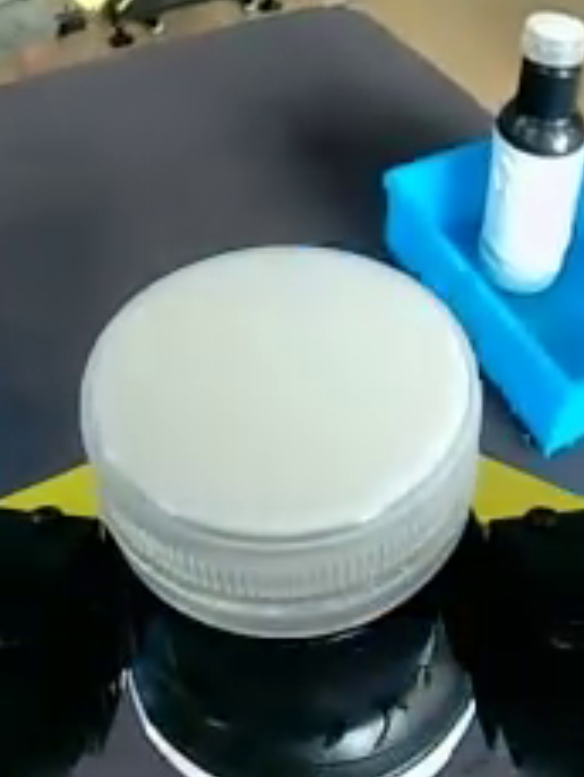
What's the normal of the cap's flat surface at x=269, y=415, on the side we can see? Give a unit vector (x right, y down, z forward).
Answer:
(-0.03, -0.50, -0.86)
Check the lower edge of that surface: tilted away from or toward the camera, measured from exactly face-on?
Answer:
toward
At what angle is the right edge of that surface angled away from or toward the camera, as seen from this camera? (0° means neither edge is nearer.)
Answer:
toward by 4 deg
